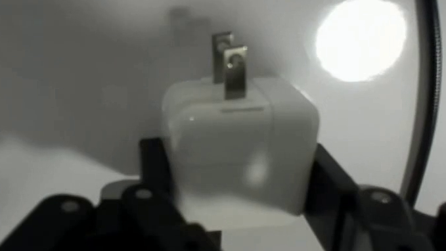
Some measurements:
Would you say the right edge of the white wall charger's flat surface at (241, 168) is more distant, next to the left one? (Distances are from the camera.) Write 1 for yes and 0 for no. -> 1
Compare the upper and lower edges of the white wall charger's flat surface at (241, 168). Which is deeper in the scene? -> The lower edge.
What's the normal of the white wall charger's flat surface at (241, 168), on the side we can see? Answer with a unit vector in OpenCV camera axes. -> x=0.23, y=0.45, z=-0.86
